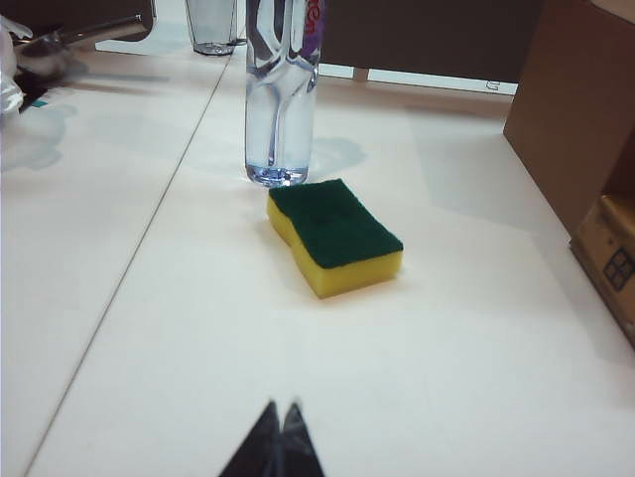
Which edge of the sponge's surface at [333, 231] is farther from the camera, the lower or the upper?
the upper edge
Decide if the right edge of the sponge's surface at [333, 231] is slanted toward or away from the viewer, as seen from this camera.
away from the viewer
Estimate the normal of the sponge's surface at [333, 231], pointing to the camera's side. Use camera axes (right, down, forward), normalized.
(0.10, -0.78, -0.62)
